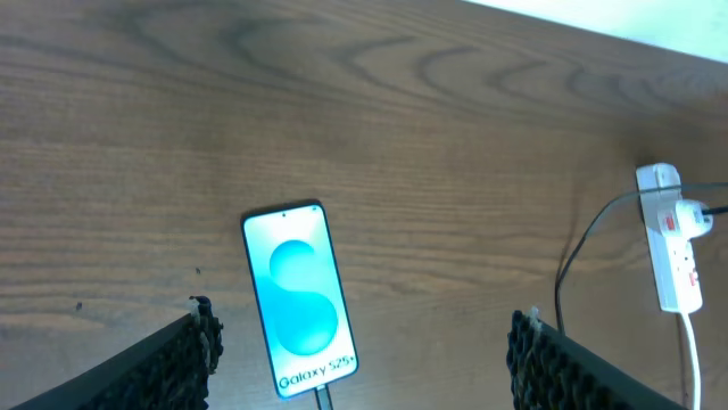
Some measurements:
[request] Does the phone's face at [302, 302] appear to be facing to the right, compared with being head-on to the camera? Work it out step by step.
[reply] Normal (right, down, forward): (0.33, -0.14, -0.93)
Result: yep
